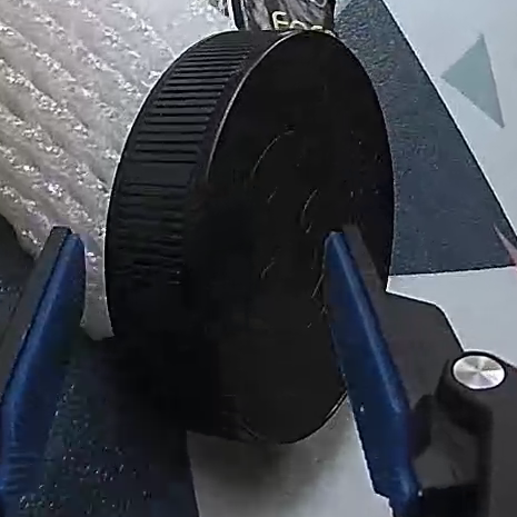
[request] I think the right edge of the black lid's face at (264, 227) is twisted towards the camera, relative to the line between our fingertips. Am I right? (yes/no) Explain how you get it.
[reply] Normal (right, down, forward): (0.80, 0.12, -0.59)
Line between the fingertips: (1.00, -0.01, 0.10)
Result: No
